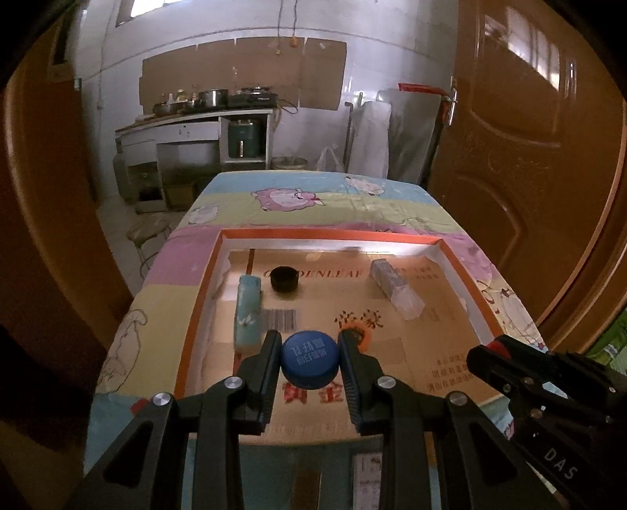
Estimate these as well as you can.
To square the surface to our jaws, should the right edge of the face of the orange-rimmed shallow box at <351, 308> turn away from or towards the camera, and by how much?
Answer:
Turn it 4 deg towards the camera
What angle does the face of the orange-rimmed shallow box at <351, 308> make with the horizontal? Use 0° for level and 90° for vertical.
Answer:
1 deg
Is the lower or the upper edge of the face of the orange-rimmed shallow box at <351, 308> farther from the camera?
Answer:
Upper
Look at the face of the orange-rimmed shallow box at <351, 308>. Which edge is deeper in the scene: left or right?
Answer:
Right
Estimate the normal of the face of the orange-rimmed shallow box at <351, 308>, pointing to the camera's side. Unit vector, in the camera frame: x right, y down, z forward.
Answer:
x=0.09, y=-0.78, z=-0.62
